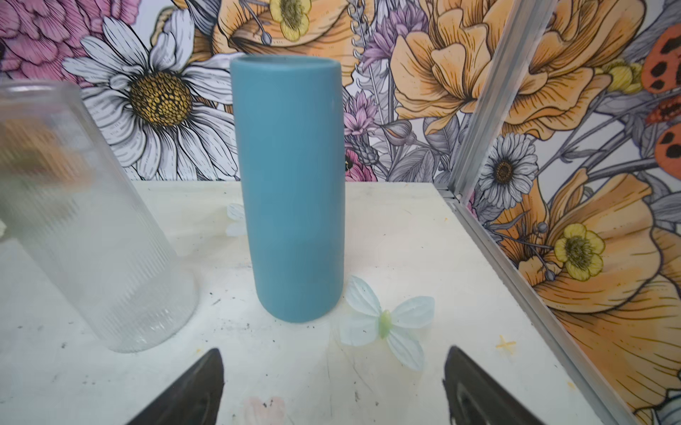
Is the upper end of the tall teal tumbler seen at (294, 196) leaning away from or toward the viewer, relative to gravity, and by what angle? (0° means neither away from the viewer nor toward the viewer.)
4° away from the viewer.
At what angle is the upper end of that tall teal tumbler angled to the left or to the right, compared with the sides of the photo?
4° to the left.
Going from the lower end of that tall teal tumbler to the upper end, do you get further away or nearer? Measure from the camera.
Nearer.
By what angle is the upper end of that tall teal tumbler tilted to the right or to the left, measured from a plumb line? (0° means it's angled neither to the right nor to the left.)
0°.
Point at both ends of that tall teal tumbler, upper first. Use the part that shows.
(285, 55) and (302, 322)
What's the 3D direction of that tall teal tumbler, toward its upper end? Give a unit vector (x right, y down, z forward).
(0.05, -0.85, -0.52)
